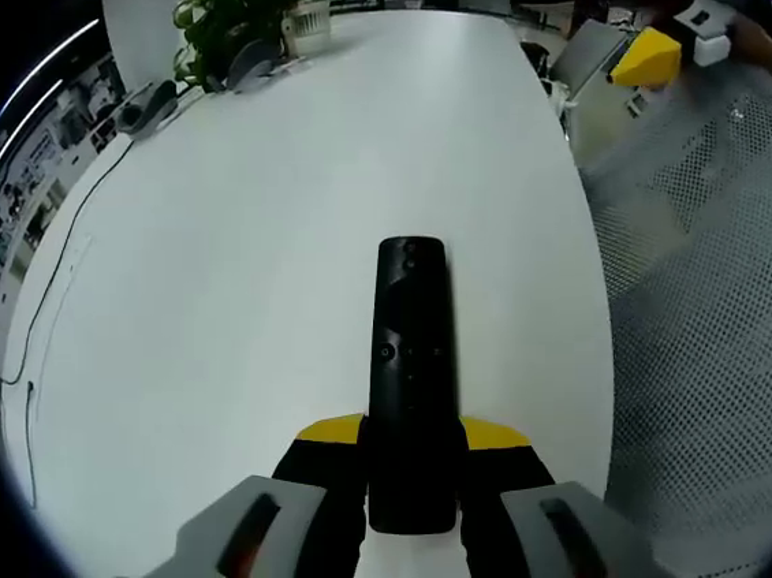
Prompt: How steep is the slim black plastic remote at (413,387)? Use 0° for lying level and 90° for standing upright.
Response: 1°

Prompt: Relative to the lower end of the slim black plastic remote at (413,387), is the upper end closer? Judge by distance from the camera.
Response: no

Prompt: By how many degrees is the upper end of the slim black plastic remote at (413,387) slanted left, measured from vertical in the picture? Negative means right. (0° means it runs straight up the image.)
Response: -1

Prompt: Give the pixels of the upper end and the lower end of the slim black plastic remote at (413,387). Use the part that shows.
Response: (415,237) and (410,534)

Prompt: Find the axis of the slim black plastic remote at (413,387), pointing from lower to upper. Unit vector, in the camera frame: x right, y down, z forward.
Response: x=0.07, y=-0.87, z=0.49

